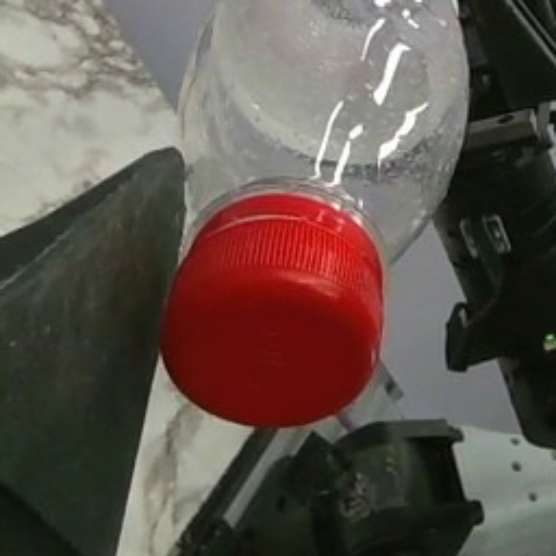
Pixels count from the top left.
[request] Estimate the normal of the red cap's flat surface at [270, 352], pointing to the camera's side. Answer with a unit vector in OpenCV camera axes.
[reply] [-0.08, 0.56, -0.82]
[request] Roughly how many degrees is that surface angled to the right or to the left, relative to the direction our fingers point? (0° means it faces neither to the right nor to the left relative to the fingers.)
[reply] to the right by 3°
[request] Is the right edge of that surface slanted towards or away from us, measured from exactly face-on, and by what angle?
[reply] towards us by 6°
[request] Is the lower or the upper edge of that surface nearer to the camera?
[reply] the upper edge
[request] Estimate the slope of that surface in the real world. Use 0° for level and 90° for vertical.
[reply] 88°
